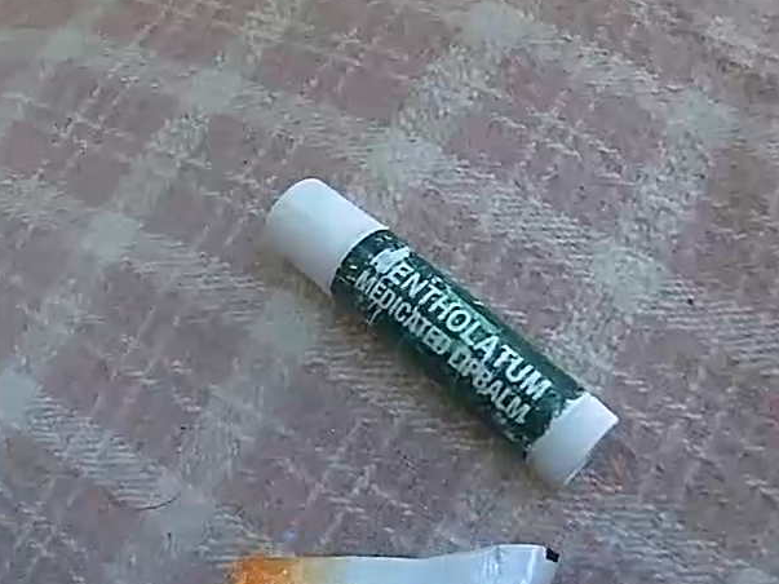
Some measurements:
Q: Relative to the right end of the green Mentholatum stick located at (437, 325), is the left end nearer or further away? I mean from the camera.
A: further away
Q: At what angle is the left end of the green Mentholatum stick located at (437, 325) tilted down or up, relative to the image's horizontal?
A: up by 39 degrees
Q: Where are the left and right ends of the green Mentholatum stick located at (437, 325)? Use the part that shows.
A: (277, 200) and (591, 455)
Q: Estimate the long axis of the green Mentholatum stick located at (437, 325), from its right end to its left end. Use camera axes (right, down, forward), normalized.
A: (-0.71, -0.57, 0.41)
